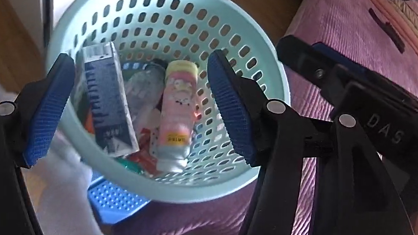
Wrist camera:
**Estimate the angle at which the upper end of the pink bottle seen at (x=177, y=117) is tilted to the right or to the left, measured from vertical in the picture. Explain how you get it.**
Ends: upper (x=181, y=60); lower (x=172, y=173)
Result: 4 degrees to the right

